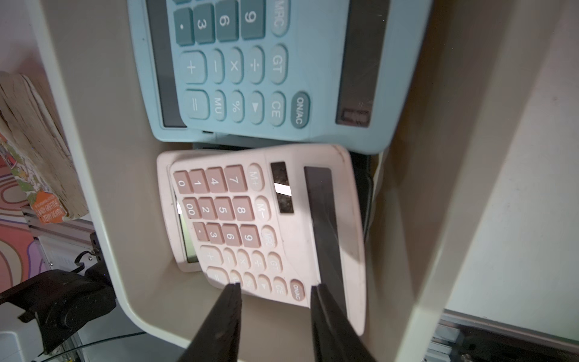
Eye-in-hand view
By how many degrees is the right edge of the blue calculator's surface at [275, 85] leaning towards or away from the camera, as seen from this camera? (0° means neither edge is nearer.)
towards by 29°
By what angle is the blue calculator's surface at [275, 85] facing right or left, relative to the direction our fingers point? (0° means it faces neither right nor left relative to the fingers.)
left by 27°
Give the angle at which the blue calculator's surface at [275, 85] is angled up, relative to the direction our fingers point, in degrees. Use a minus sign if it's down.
5
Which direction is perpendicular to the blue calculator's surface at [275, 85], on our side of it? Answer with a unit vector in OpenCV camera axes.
(-0.42, 0.32, -0.85)
